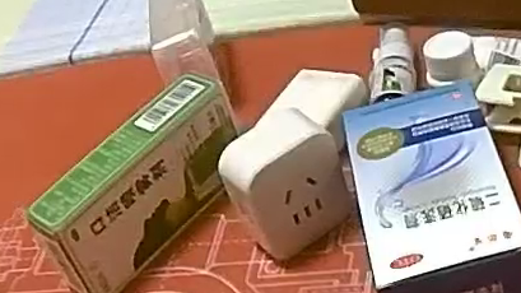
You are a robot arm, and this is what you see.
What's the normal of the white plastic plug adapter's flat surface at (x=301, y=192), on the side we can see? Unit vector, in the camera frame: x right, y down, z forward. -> (0.48, 0.42, -0.77)
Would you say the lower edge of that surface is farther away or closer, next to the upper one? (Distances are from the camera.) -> farther away
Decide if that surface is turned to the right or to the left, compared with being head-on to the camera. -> right
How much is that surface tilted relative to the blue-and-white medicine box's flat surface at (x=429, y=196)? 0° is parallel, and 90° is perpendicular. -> 90°
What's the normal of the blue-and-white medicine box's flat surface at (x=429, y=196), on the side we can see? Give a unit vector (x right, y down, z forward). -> (-0.30, -0.75, -0.59)
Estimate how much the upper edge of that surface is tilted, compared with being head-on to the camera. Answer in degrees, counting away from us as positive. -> 47
